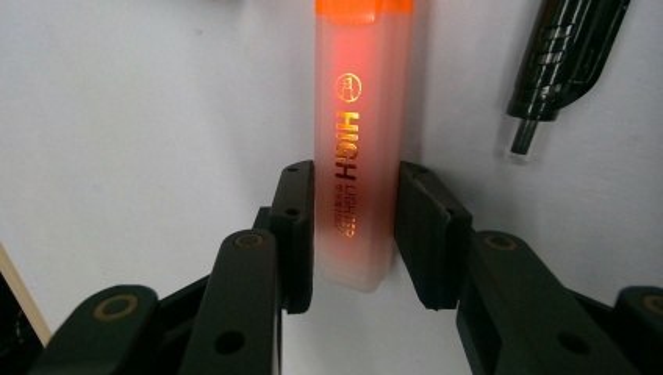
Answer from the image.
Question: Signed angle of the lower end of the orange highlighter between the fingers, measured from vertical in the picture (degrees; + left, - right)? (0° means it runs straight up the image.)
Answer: 2

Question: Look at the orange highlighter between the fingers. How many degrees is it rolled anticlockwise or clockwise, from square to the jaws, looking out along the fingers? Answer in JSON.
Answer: {"direction": "none", "degrees": 0}

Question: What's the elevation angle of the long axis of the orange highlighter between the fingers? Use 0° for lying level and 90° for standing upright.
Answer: 2 deg

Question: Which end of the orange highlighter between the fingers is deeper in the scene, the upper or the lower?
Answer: The lower end

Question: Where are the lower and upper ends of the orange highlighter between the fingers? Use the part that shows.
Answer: (353, 290) and (361, 0)

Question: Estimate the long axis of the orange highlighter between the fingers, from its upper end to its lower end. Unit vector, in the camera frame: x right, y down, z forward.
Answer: (0.00, 0.94, 0.33)

